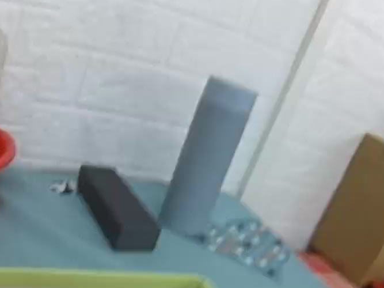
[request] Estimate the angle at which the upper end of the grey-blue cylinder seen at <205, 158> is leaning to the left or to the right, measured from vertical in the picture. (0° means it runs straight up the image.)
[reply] 20 degrees right
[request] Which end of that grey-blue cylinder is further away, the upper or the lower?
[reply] lower
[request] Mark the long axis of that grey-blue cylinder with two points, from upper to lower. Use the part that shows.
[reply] <233, 83> and <178, 233>
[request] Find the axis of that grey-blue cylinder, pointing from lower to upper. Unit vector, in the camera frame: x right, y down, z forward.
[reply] [0.32, -0.92, -0.23]
